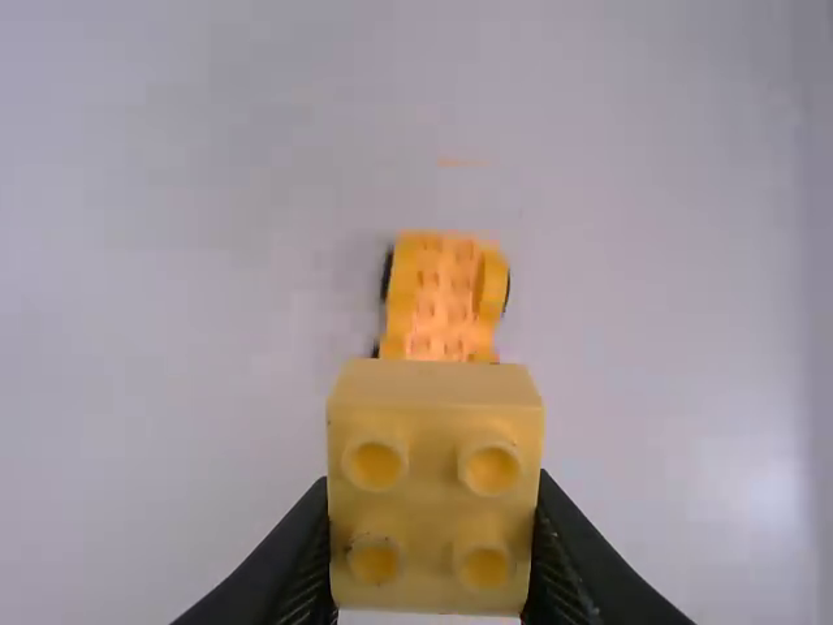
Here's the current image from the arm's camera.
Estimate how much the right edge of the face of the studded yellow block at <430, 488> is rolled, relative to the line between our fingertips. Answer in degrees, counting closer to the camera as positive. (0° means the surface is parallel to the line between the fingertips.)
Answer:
0
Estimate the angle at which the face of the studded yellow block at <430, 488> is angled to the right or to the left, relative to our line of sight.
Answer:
0°
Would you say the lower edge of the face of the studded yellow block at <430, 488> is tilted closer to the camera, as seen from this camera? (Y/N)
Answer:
N
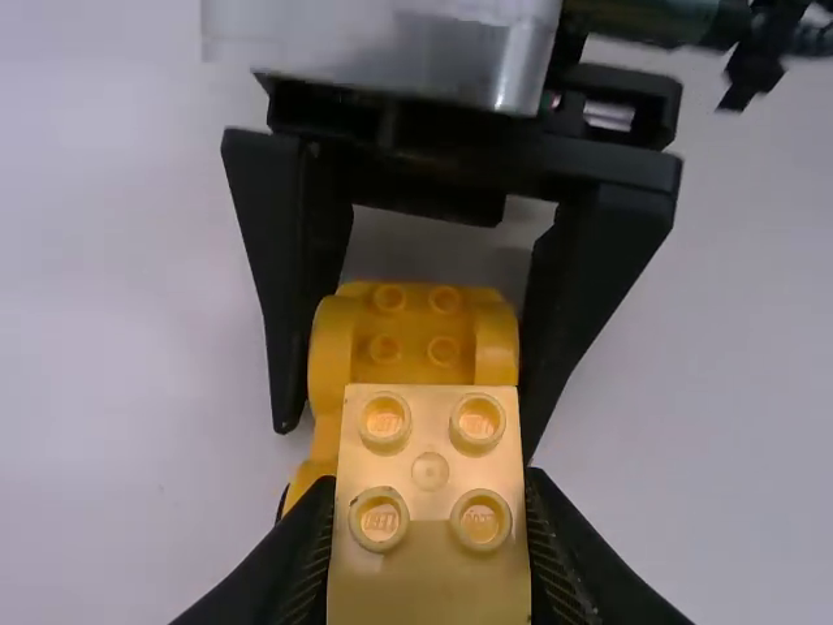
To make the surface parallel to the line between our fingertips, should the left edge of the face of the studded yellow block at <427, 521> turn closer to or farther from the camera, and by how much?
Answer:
Turn it 1° farther from the camera
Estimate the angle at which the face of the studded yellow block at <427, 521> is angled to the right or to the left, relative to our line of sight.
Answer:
0°
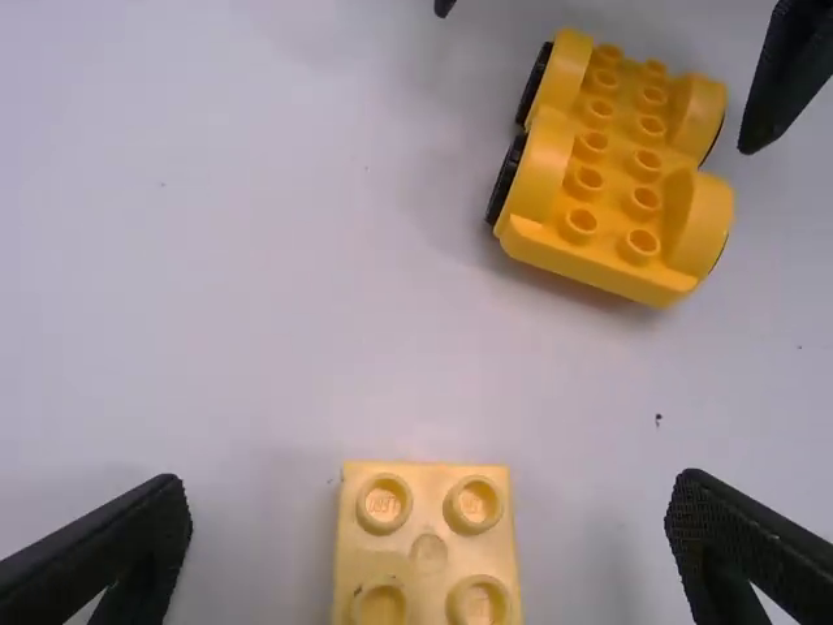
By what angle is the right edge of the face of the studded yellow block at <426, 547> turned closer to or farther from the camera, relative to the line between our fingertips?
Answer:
10° farther from the camera
